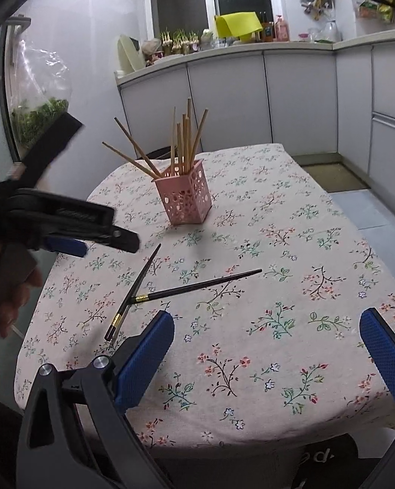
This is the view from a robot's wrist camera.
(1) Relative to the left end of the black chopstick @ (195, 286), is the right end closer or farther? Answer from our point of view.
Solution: Closer
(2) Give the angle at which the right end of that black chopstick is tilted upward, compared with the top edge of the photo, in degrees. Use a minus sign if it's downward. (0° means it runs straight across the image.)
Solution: 13
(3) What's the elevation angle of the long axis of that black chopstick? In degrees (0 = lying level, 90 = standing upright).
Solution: 1°
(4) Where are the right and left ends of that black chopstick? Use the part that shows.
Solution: (262, 270) and (128, 301)
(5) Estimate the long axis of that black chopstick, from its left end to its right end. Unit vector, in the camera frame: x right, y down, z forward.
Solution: x=0.96, y=-0.24, z=-0.15
